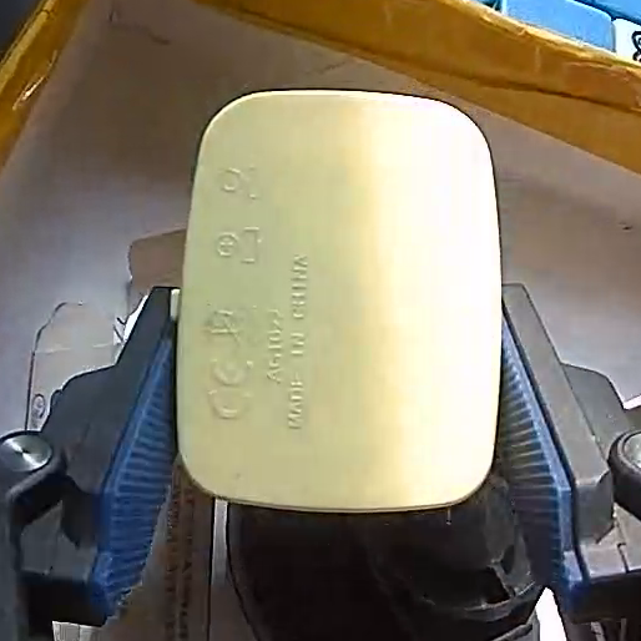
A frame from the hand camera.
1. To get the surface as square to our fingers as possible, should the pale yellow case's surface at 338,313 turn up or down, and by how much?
turn it down by 39°
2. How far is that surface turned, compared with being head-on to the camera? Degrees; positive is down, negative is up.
-9
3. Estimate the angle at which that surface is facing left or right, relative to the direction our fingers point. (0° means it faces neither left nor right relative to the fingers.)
0°
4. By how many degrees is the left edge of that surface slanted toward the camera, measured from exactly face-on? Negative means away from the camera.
1
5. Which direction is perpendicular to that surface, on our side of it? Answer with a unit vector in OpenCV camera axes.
x=-0.01, y=-0.14, z=-0.99
